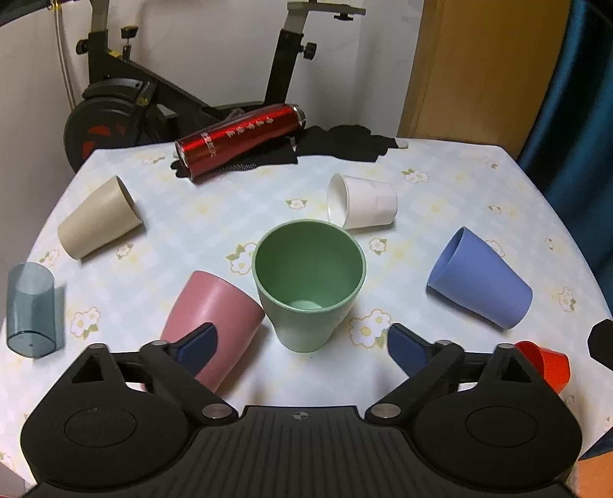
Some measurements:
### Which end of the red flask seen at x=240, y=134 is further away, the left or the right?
The right end.

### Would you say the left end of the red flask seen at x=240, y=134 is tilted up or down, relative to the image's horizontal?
Down.

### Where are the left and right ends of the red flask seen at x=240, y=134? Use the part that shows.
x=181, y=164 and x=302, y=109

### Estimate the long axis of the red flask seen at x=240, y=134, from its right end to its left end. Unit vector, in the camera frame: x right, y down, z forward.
[-0.76, 0.53, -0.38]

